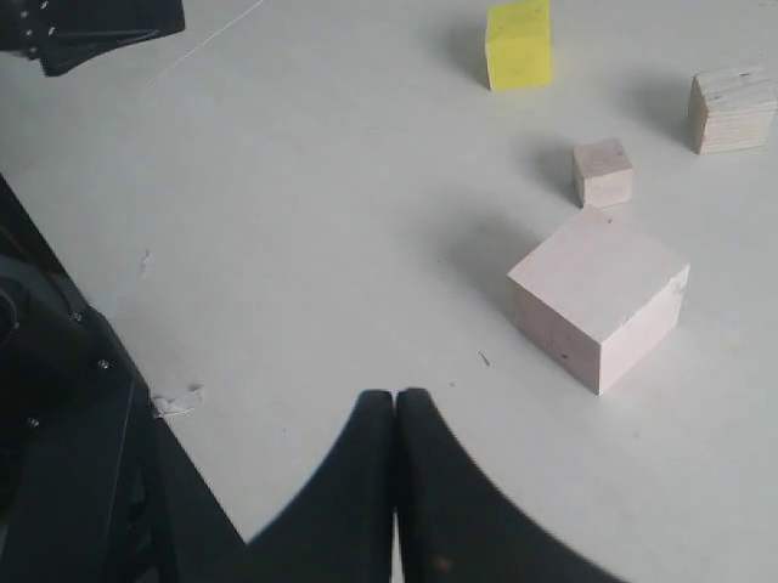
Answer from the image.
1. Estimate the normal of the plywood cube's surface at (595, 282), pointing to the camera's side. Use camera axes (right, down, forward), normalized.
[-0.28, -0.52, -0.81]
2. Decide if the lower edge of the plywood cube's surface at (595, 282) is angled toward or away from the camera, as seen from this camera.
Toward
